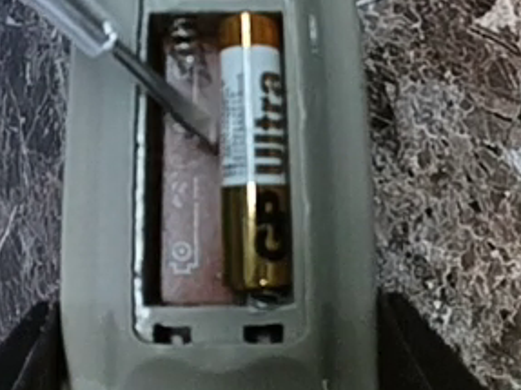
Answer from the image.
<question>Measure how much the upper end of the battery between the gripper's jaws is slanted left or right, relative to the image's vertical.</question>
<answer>3° left</answer>
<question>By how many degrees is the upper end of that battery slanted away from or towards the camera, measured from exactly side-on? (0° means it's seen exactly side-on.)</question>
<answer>8° away from the camera</answer>
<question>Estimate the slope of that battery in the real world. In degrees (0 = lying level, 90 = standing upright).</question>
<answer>1°</answer>
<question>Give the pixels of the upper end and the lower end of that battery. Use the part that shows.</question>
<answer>(x=246, y=13) and (x=261, y=302)</answer>
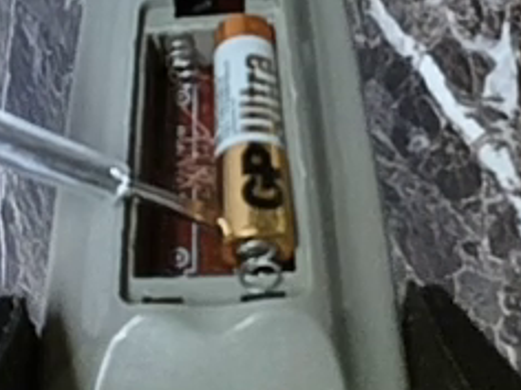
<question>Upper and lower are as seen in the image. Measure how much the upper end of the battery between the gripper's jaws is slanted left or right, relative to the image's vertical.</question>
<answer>3° left</answer>
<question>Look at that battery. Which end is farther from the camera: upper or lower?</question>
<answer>the upper end</answer>
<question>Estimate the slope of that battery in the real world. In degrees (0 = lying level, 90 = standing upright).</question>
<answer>27°</answer>
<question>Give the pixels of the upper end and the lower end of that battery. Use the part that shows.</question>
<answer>(x=244, y=14) and (x=260, y=280)</answer>
